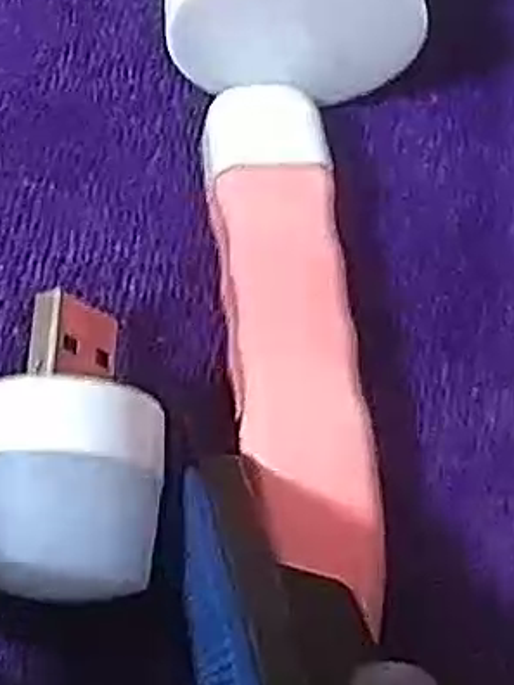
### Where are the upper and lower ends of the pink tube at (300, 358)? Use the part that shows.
(254, 90) and (336, 628)

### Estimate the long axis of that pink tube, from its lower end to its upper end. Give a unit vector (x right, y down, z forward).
x=-0.13, y=-0.92, z=0.36

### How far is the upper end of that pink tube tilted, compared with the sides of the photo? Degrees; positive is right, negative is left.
-9

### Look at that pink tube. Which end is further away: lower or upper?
The upper end.

